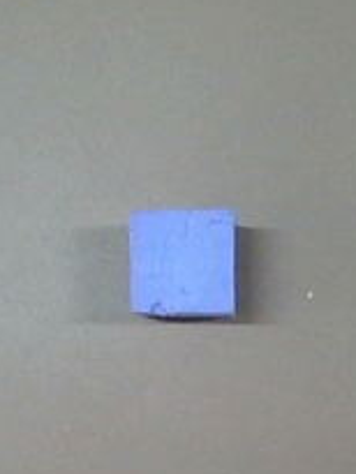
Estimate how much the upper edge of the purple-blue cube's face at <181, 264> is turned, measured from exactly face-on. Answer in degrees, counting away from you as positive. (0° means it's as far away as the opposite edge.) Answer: 4
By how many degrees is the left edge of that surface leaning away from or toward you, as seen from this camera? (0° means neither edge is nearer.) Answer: Away by 3 degrees
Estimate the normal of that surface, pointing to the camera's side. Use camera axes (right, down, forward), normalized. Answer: x=-0.05, y=-0.11, z=-0.99
